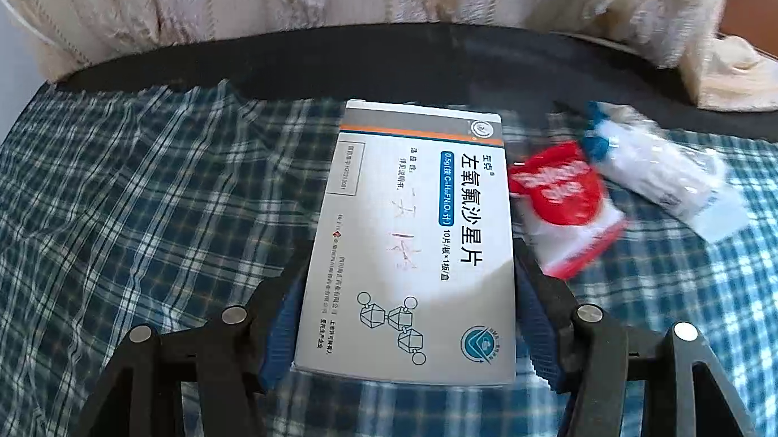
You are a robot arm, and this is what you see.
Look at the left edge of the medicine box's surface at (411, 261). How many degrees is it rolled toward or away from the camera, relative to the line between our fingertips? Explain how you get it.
Normal (right, down, forward): x=0.02, y=-0.42, z=-0.91
Line between the fingertips: x=1.00, y=0.01, z=-0.06
Result: toward by 4 degrees

